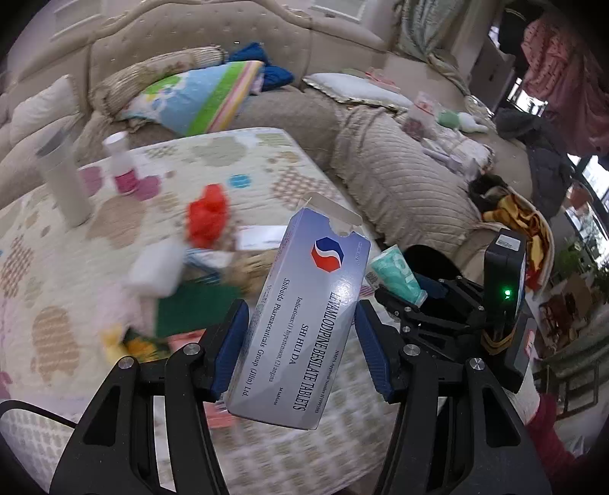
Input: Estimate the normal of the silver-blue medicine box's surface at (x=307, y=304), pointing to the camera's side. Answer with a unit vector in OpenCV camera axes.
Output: [0.38, -0.27, -0.89]
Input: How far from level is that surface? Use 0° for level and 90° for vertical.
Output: 22°.
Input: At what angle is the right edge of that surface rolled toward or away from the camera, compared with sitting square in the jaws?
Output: 21° away.
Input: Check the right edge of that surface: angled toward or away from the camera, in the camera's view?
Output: Away.
